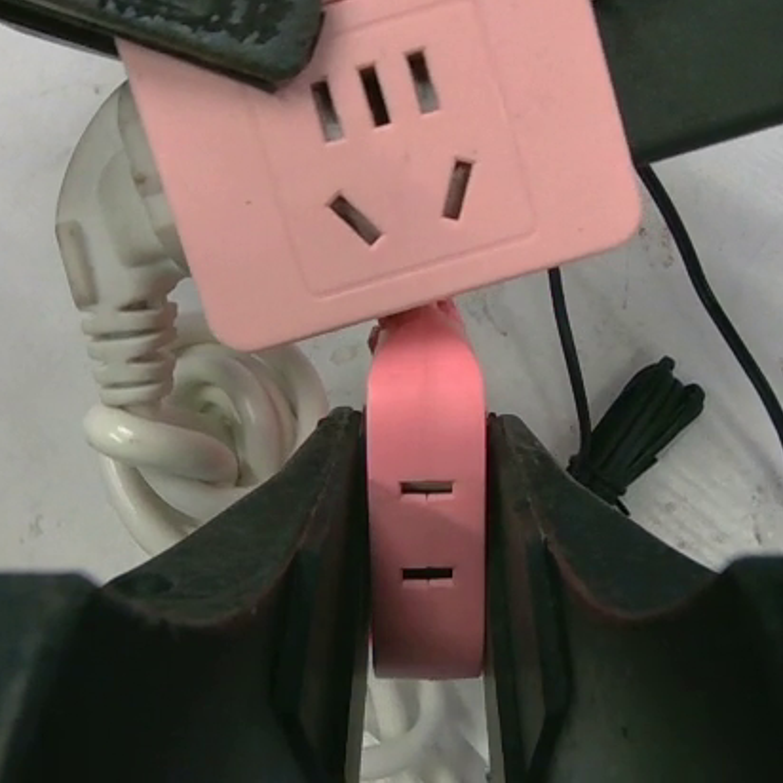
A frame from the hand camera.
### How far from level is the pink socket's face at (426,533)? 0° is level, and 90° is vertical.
32°

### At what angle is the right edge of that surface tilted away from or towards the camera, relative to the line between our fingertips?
0°

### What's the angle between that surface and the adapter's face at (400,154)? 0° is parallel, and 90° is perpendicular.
3°

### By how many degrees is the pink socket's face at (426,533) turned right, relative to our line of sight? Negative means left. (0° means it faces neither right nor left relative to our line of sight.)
0

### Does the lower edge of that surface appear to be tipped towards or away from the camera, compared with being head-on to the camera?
away from the camera

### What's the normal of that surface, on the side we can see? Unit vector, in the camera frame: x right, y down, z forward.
[-0.05, 0.22, -0.97]

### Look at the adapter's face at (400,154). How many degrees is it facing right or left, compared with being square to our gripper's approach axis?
1° right

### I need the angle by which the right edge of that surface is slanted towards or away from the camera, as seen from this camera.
2° towards the camera

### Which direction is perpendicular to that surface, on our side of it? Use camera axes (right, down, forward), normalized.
[-0.04, 0.28, -0.96]

